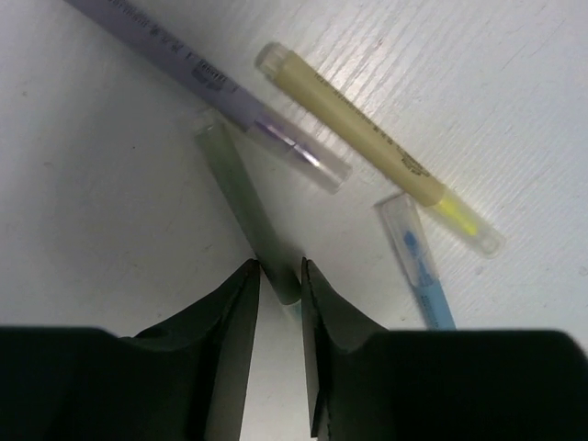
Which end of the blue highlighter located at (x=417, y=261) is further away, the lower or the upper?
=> lower
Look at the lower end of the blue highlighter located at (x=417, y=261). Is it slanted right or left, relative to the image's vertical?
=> right
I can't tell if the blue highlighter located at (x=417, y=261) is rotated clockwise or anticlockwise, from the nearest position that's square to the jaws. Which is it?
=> anticlockwise
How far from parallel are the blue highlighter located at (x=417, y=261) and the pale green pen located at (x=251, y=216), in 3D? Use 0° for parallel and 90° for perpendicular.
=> 6 degrees
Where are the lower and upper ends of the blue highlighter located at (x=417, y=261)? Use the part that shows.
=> (x=444, y=331) and (x=391, y=196)
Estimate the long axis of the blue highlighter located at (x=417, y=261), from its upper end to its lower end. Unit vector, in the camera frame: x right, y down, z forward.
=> (0.43, 0.85, 0.30)
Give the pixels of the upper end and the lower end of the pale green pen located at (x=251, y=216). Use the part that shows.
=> (x=206, y=127) and (x=296, y=303)
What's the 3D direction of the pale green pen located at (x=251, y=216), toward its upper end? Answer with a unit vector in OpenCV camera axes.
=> (-0.38, -0.84, -0.39)
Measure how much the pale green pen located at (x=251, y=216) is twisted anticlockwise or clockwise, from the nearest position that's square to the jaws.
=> anticlockwise by 25 degrees
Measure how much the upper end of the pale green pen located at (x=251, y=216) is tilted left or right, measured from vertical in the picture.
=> left by 27 degrees
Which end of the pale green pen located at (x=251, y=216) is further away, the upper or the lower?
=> lower
